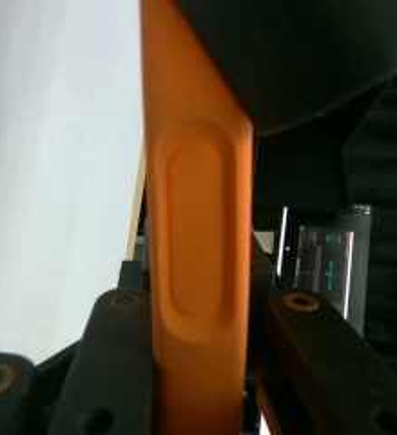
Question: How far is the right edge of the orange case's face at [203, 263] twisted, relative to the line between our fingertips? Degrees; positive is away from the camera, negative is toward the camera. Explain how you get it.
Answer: Normal (right, down, forward): [0.09, 0.27, -0.96]
Line between the fingertips: [0.99, 0.01, 0.11]
Result: -1

